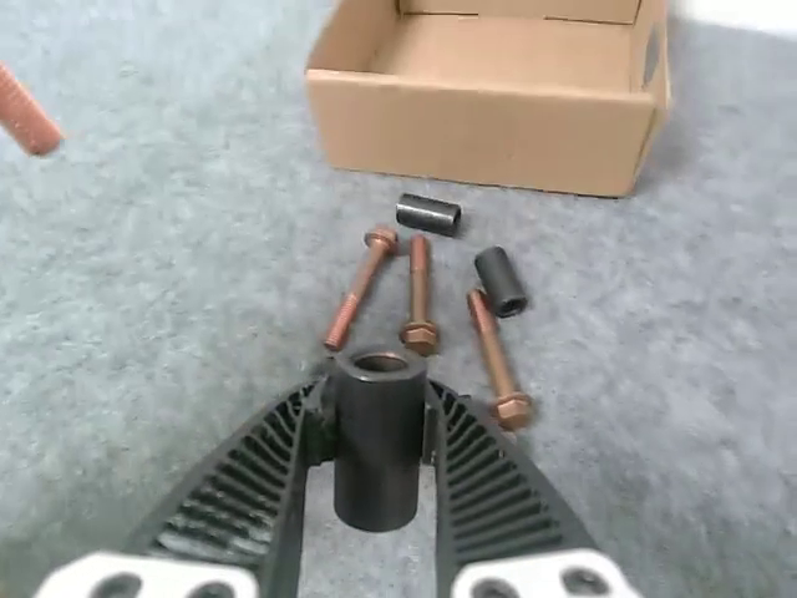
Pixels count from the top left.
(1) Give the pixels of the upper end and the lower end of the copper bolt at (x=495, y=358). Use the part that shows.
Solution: (x=473, y=290) and (x=517, y=429)
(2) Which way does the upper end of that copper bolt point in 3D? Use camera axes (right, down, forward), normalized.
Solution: [-0.14, -0.73, 0.67]
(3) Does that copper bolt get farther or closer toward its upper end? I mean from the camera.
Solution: farther
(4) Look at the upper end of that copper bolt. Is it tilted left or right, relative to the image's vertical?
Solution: left
